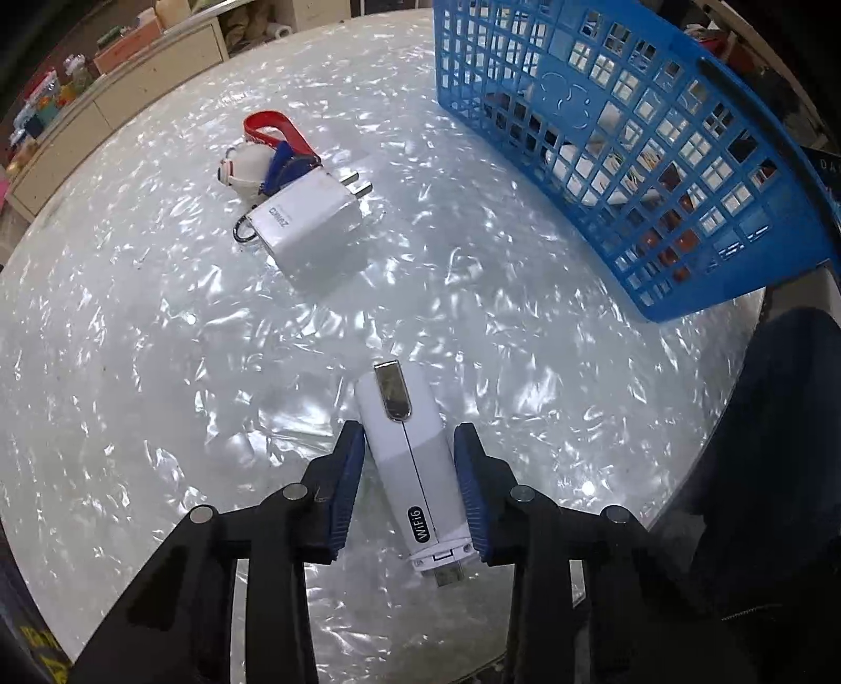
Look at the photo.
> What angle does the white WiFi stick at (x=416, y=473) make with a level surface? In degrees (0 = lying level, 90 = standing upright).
2 deg.
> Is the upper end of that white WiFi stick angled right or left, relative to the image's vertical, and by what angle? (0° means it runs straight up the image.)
18 deg left.
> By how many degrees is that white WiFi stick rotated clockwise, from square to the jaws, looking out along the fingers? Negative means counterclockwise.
-21
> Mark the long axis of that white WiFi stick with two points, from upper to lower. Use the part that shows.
(x=381, y=362) and (x=454, y=581)
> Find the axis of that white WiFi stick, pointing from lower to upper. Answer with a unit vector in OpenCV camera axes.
(-0.31, -0.90, 0.30)
